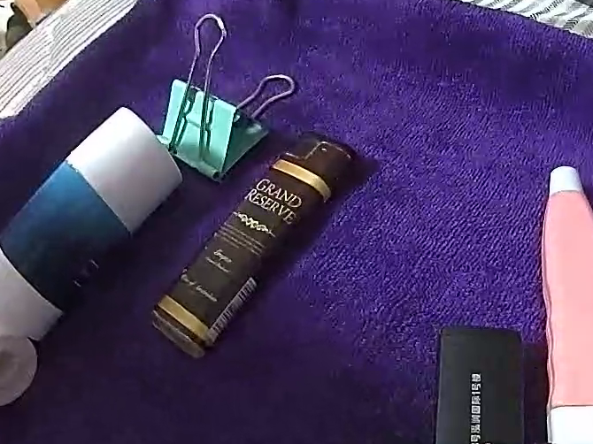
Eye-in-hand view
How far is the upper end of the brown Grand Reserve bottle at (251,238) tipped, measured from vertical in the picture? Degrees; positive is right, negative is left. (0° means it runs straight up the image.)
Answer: 37
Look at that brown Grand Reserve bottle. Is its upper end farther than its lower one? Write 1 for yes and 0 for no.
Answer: 1
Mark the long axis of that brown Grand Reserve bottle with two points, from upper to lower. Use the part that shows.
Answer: (335,135) and (175,346)
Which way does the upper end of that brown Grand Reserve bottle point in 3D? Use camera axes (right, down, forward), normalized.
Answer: (0.57, -0.74, 0.35)
